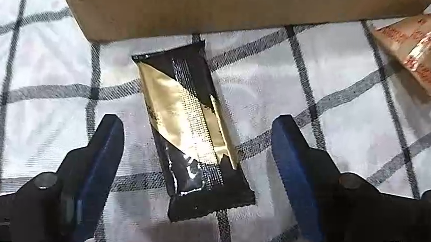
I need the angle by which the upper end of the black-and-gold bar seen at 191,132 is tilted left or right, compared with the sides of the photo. Left by 18 degrees
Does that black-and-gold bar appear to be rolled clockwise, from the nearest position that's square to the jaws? No
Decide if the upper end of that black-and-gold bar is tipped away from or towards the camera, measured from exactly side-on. Away from the camera
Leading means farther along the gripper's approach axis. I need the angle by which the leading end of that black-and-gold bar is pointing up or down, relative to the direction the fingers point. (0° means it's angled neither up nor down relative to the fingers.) Up by 44 degrees
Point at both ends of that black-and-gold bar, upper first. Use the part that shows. 164,46 and 218,216
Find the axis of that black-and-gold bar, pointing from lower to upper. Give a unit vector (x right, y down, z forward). x=-0.32, y=-0.92, z=0.25
